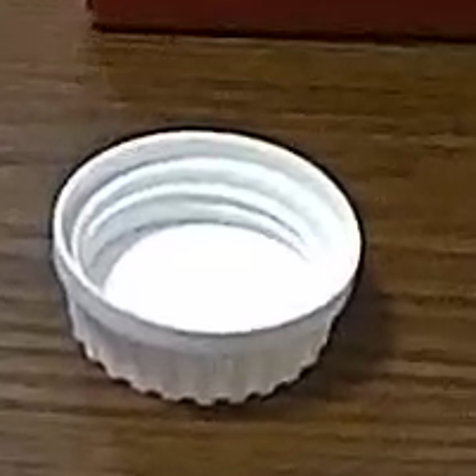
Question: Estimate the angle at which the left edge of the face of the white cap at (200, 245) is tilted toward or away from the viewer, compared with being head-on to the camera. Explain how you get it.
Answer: Normal (right, down, forward): (0.02, -0.67, -0.74)
Result: toward by 1 degree

